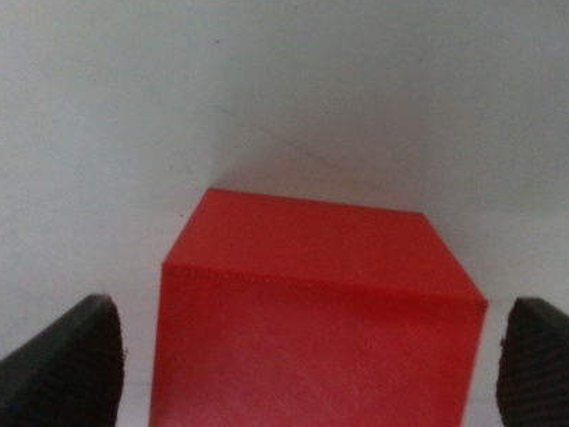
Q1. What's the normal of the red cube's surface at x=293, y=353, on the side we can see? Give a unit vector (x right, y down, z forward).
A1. (0.02, 0.26, -0.97)

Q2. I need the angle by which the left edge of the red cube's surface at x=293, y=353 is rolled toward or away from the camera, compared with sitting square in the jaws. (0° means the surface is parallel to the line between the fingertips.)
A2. 0 degrees

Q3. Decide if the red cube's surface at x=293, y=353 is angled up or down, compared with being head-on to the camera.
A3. down

